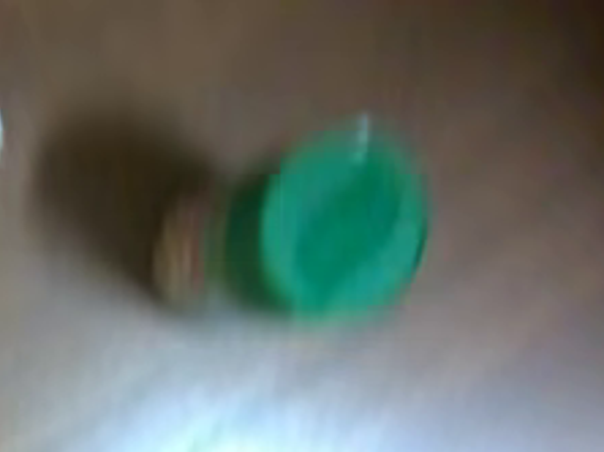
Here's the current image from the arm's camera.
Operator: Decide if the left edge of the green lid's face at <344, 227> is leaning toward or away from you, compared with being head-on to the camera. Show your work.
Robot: Normal (right, down, forward): (0.57, -0.13, -0.81)
Result: toward
